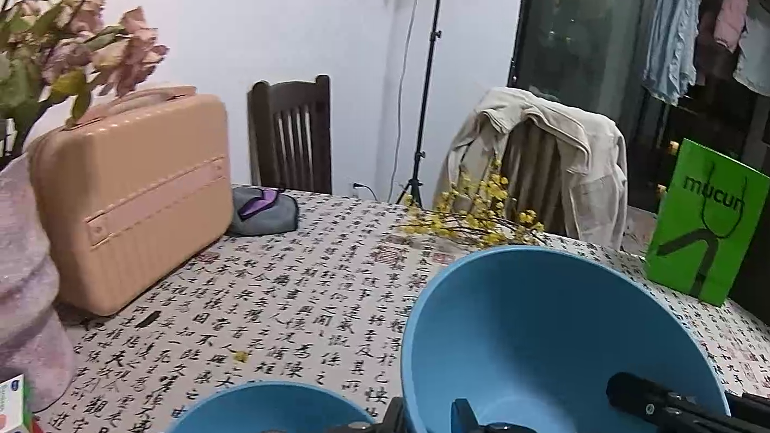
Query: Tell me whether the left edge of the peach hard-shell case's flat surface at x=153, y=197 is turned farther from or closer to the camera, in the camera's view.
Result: Closer.
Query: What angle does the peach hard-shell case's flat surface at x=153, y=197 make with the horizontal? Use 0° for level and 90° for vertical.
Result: 90°.
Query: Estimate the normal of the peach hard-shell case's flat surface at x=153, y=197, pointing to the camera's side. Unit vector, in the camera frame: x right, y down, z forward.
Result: x=0.94, y=0.18, z=-0.28
